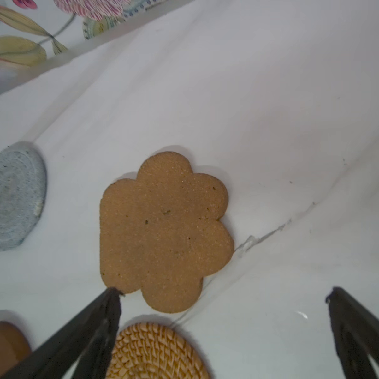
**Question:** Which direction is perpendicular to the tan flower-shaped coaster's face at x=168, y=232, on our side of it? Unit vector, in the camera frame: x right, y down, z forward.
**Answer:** [-0.42, -0.14, -0.90]

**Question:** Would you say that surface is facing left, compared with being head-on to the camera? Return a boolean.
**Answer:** true

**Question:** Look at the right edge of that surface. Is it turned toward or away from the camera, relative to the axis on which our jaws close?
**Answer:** toward the camera

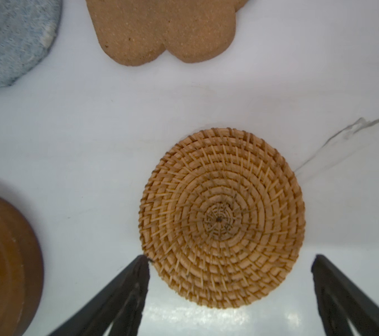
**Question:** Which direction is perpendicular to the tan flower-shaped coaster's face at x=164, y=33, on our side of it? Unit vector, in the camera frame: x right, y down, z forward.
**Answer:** [-0.25, 0.02, -0.97]

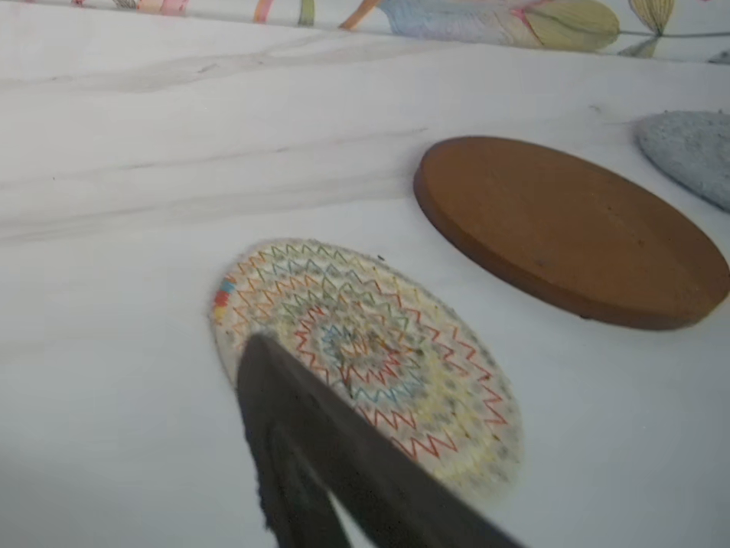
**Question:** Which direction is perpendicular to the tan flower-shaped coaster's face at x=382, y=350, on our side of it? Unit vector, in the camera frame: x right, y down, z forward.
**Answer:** [0.33, -0.67, -0.66]

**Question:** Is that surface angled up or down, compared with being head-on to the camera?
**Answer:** up

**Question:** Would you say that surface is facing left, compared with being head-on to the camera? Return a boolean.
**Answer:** false

